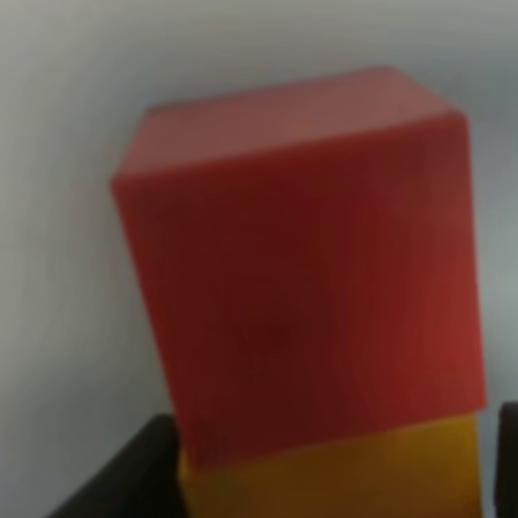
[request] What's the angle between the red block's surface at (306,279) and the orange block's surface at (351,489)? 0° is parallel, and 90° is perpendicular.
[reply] 2 degrees
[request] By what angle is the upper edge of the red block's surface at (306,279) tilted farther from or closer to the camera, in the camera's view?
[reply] closer by 25 degrees
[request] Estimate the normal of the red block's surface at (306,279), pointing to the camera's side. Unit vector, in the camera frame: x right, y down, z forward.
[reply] [0.06, 0.39, -0.92]
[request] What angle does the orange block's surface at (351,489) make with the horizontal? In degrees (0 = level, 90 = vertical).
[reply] 2 degrees
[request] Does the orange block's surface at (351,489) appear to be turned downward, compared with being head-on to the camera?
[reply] yes
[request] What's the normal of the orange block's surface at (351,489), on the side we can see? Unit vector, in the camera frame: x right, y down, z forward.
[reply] [0.05, 0.41, -0.91]
